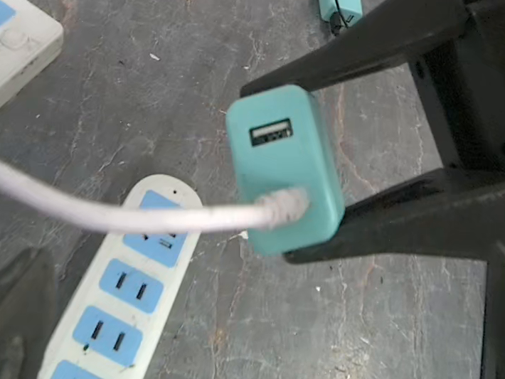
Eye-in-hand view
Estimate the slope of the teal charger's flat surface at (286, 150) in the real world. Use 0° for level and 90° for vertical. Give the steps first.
Normal (right, down, forward): (-0.19, 0.10, -0.98)
Up: (0.33, -0.38, -0.87)
Result: 42°
